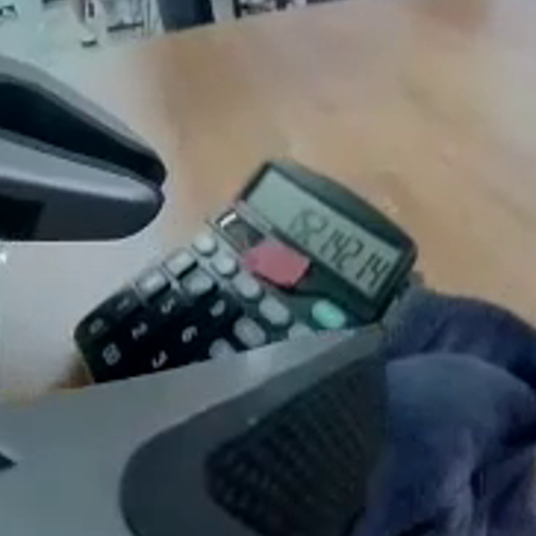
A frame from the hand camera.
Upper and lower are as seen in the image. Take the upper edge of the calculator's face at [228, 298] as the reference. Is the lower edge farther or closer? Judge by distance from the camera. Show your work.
Normal (right, down, forward): [-0.25, -0.56, -0.79]
Result: closer
